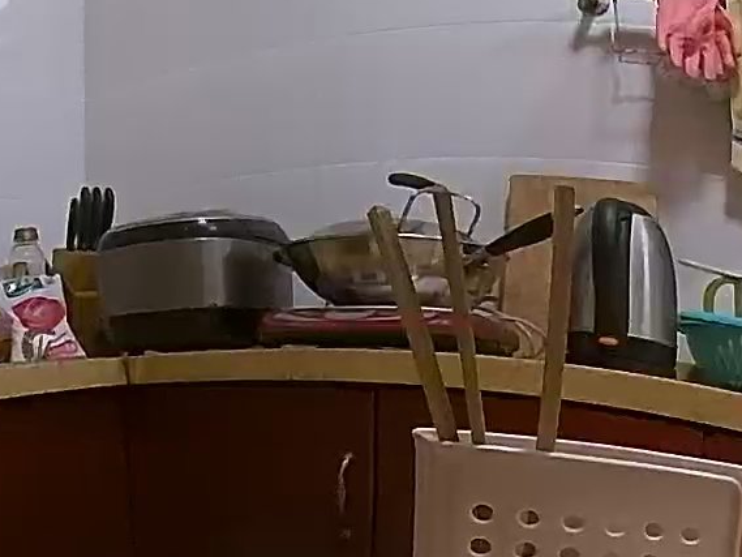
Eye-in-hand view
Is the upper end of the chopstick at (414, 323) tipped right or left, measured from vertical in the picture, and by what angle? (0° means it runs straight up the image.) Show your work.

Ends: upper (375, 206); lower (449, 442)
Result: 17° left.

